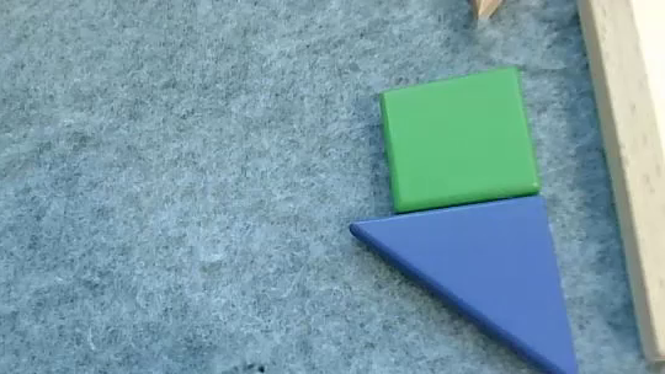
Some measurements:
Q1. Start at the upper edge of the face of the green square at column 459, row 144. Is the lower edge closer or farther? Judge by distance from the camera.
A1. closer

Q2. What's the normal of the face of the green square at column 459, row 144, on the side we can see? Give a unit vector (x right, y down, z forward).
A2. (-0.16, -0.37, -0.91)

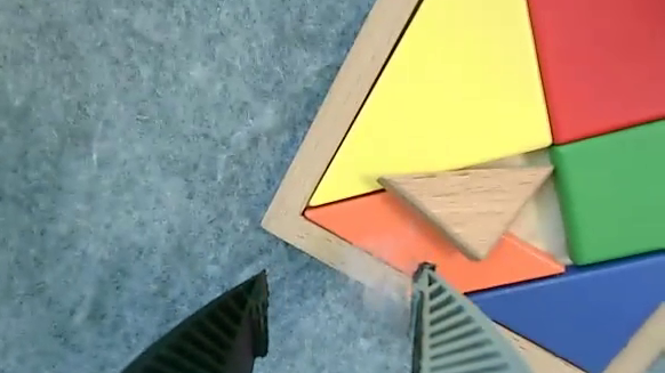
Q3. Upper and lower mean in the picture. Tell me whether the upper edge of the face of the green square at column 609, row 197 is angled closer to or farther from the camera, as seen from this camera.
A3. closer to the camera

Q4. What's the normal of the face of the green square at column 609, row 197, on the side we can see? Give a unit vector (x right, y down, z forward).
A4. (-0.11, 0.23, -0.97)

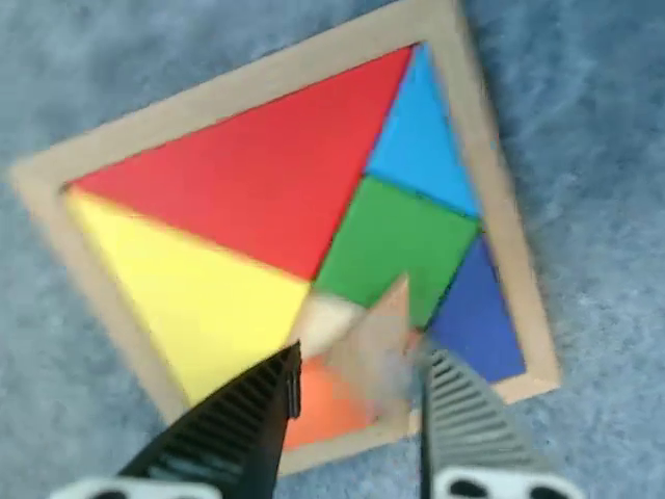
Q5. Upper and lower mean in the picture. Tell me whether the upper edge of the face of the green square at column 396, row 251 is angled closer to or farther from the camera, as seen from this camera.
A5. closer to the camera

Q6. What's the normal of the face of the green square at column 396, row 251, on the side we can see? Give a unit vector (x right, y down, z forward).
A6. (0.01, 0.42, -0.91)

